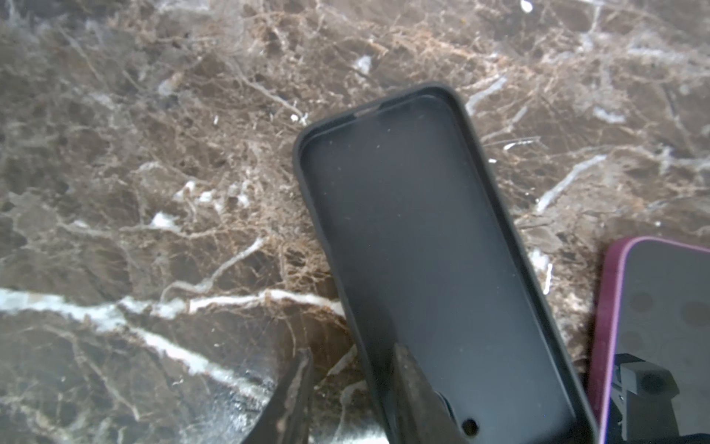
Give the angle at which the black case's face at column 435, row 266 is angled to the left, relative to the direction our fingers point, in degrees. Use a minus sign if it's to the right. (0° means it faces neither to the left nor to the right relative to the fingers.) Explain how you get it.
Normal (right, down, forward): x=0.05, y=-0.07, z=-1.00
Fingers: x=-0.02, y=-0.45, z=0.89
Result: -2

